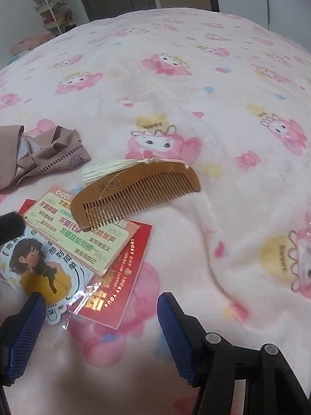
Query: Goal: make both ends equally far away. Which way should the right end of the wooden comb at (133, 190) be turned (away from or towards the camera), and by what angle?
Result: Turn it 8 degrees towards the camera
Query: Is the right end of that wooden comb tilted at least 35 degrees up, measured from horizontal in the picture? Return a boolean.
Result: False
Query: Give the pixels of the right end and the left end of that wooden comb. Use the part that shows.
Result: (195, 169) and (72, 214)
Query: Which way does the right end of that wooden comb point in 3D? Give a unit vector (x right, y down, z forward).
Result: x=0.92, y=-0.34, z=0.20
